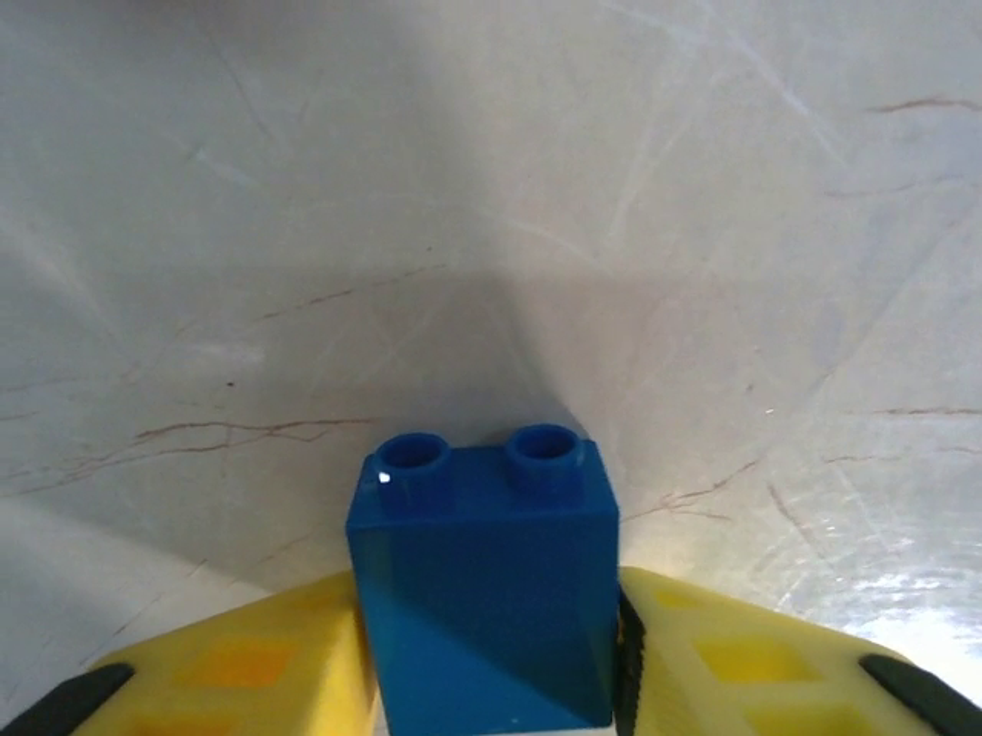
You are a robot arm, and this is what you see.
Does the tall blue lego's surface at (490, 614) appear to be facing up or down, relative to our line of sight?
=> down
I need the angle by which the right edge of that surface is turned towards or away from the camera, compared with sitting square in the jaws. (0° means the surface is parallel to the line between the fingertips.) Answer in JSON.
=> {"direction": "away", "degrees": 3}
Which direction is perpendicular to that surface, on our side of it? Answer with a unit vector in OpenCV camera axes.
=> [0.06, 0.40, -0.92]
